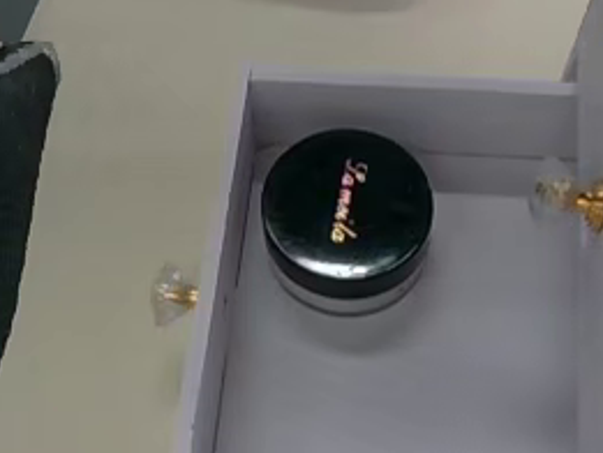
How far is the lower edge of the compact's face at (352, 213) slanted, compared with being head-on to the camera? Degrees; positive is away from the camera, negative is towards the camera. -25
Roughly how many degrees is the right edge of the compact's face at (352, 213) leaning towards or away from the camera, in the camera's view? away from the camera by 4 degrees
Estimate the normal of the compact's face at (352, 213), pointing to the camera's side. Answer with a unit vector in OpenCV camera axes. (0.01, -0.42, -0.91)
